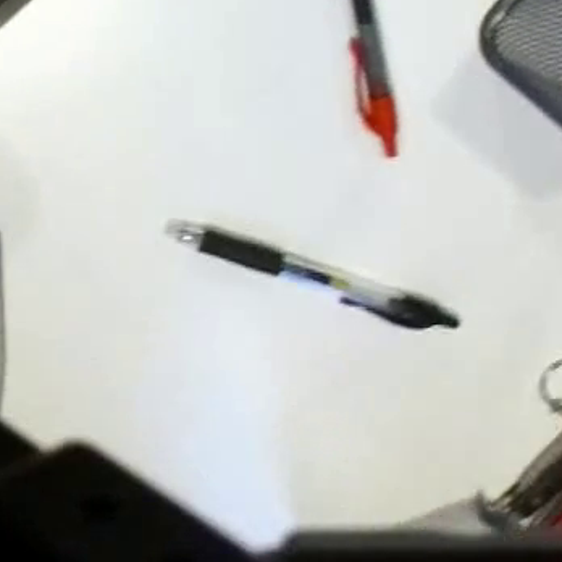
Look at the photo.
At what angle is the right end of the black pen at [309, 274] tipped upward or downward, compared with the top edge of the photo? Downward by 19°.
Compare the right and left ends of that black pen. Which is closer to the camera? The left end.
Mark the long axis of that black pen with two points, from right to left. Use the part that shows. [458, 326] and [167, 224]
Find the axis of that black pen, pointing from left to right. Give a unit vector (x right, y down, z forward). x=0.89, y=0.31, z=0.33
